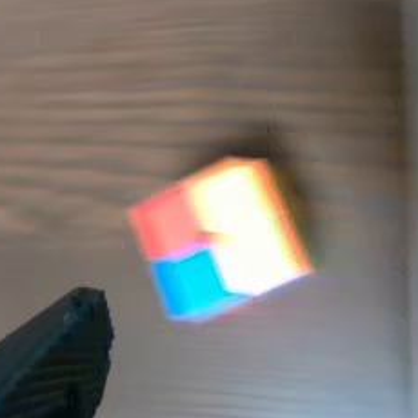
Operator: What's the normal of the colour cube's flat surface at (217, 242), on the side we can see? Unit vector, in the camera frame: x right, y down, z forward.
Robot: (-0.31, -0.09, -0.95)
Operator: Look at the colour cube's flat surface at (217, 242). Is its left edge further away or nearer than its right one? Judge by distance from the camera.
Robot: further away
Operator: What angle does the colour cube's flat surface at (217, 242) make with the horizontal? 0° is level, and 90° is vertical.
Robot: 1°
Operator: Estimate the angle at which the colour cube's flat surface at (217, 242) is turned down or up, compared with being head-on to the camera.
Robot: up by 2°
